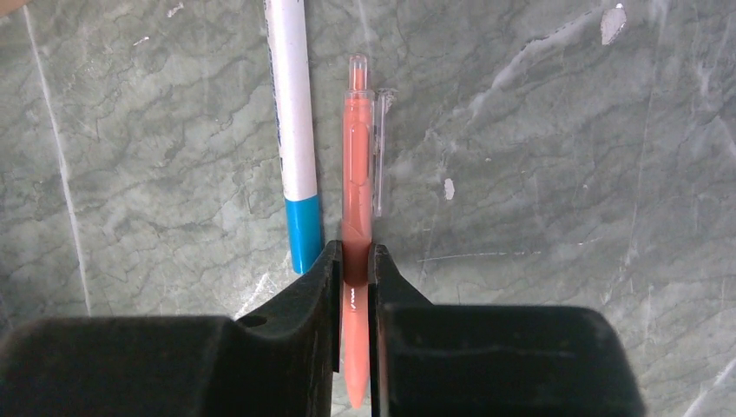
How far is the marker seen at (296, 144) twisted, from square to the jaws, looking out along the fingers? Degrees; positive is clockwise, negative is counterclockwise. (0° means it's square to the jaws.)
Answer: -2
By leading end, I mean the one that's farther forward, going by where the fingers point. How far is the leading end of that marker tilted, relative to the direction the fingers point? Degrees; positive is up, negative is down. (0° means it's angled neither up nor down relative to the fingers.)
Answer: 58
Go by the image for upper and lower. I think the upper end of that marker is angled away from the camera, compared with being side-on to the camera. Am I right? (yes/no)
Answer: No.
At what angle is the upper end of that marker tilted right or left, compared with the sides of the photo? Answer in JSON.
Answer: {"direction": "left", "degrees": 5}
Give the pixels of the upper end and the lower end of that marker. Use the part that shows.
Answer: (283, 0) and (307, 272)
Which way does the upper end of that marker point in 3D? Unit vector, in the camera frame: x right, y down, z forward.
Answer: [-0.03, -0.95, -0.31]
